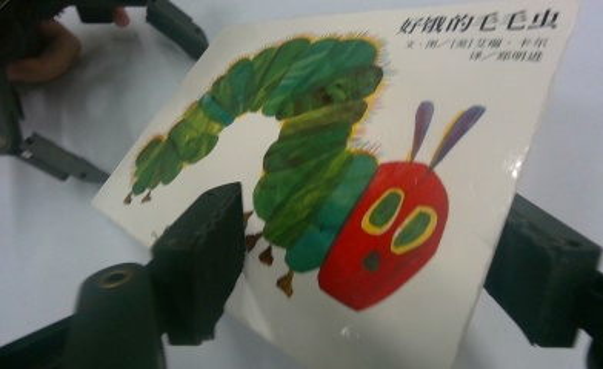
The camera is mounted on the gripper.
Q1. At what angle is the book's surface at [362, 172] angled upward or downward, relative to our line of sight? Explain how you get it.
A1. Normal (right, down, forward): x=-0.50, y=-0.40, z=-0.77
Result: Up by 28 degrees.

